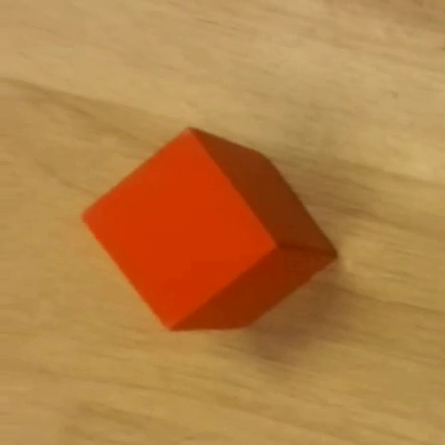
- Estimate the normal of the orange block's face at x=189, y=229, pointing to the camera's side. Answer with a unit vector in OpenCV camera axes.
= [-0.54, -0.06, -0.84]
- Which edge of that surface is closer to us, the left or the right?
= Right
